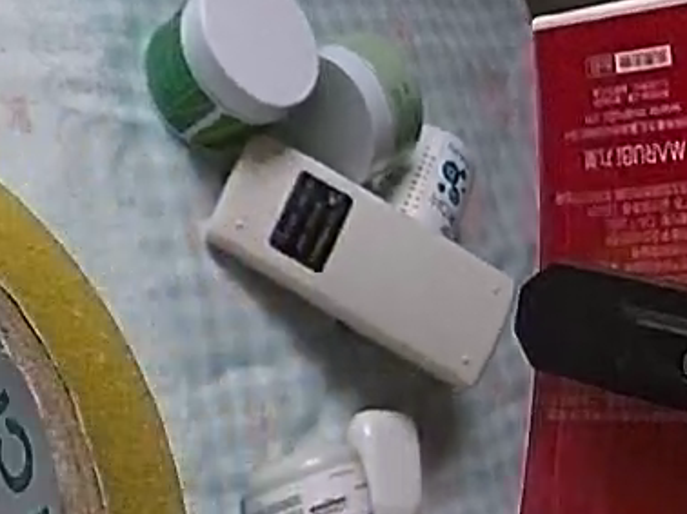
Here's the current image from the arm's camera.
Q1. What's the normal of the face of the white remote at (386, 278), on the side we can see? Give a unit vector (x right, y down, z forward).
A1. (0.32, -0.07, -0.94)

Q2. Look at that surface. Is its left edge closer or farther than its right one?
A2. closer

